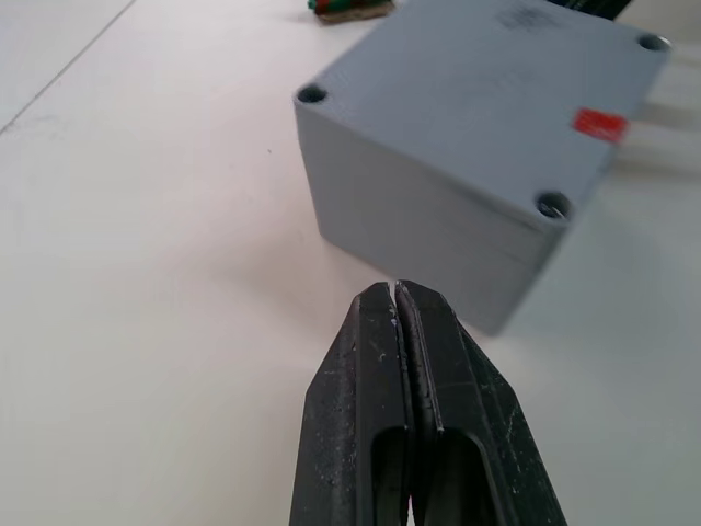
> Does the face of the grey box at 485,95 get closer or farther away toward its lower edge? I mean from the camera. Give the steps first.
Normal (right, down, forward): [-0.04, -0.53, -0.85]
Result: Closer
